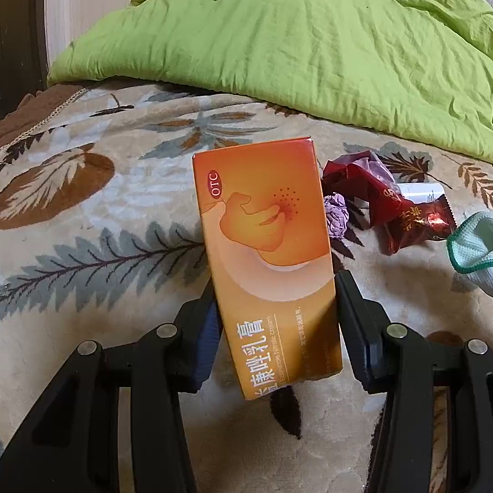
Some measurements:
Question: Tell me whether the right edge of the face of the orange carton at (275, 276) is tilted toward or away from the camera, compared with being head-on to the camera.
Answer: away

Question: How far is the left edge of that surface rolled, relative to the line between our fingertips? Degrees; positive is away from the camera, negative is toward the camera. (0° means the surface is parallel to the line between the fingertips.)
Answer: -11

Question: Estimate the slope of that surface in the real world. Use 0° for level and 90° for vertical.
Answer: 43°

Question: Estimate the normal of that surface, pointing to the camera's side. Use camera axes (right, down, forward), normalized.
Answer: x=0.08, y=0.06, z=-0.99

